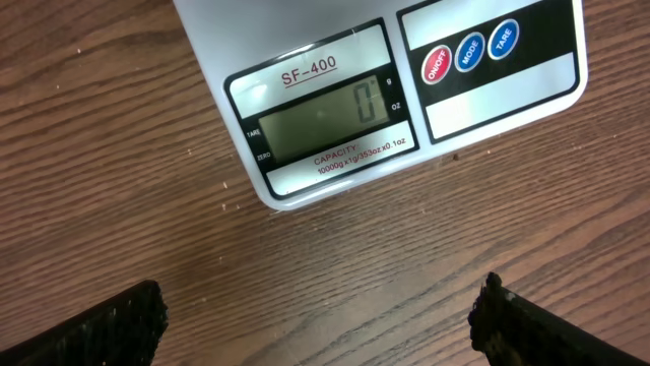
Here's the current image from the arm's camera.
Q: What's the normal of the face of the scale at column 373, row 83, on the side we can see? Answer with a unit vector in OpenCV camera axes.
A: [0.06, 0.29, -0.95]
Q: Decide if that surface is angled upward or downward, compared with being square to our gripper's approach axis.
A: Upward.
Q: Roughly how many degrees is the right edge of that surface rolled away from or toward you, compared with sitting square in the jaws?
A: 4 deg away from me.
